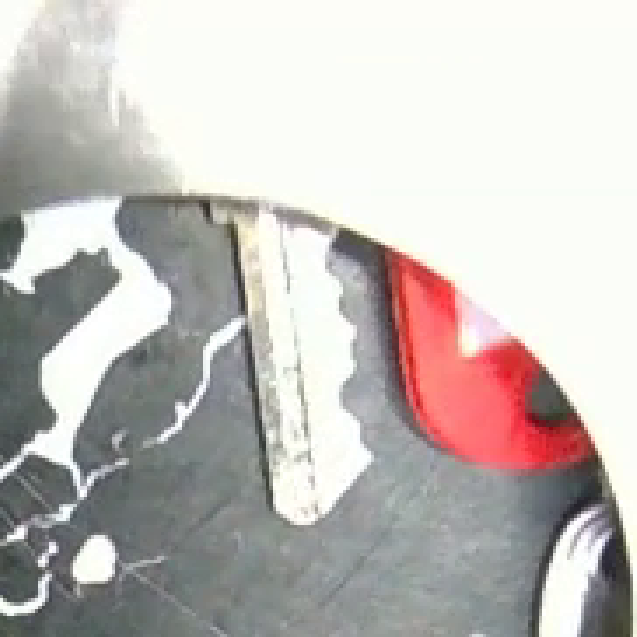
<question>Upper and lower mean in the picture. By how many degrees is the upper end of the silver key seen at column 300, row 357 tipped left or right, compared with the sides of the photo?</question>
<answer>8° left</answer>
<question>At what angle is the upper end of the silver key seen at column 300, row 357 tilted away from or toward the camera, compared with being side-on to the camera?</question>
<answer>8° toward</answer>
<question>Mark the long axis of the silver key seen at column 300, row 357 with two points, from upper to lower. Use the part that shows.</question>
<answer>column 276, row 185 and column 324, row 521</answer>
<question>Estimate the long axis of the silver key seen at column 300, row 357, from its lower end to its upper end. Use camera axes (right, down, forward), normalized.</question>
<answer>x=-0.20, y=-0.97, z=-0.12</answer>
